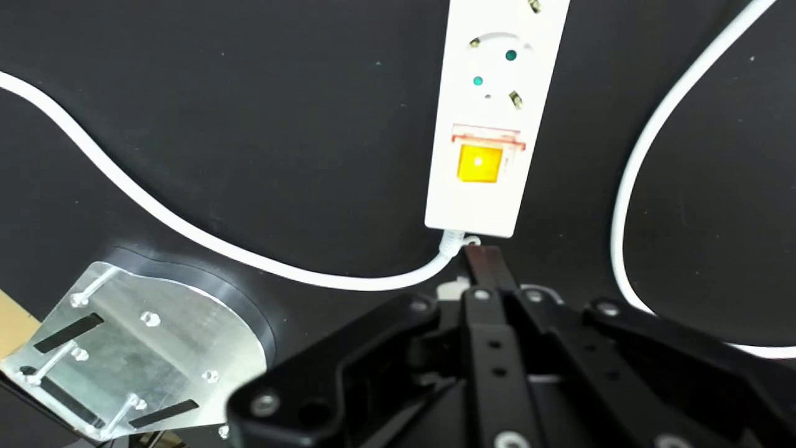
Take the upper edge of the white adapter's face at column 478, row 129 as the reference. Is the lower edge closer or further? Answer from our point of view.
further

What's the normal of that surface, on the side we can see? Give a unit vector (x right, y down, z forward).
x=-0.17, y=0.47, z=-0.86

